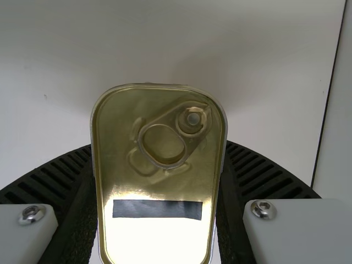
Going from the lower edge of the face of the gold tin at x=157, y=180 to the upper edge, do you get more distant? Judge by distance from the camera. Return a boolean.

False

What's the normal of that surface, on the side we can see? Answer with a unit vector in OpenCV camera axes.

(0.02, 0.18, -0.98)

